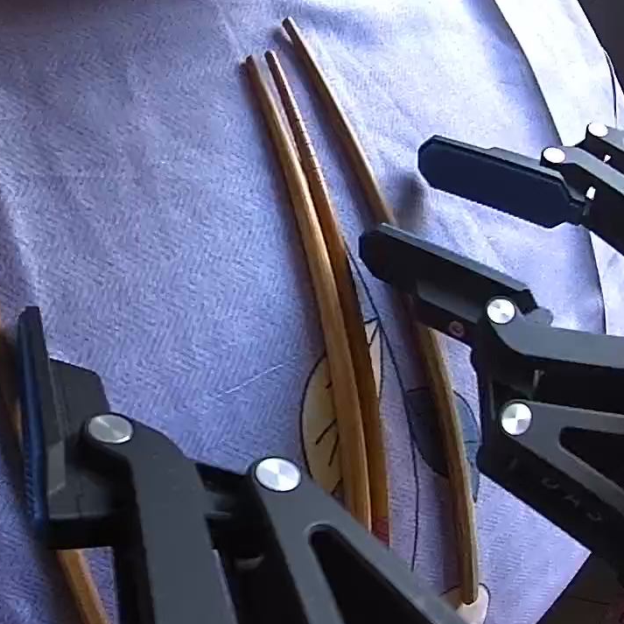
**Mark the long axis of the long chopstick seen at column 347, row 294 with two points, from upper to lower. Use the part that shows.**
column 266, row 51 and column 380, row 545

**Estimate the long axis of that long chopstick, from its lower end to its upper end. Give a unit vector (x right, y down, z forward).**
[-0.26, -0.96, -0.11]

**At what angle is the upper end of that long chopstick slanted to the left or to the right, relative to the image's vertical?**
to the left by 13°

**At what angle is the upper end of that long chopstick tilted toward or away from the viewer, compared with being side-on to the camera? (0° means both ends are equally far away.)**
toward the viewer by 7°

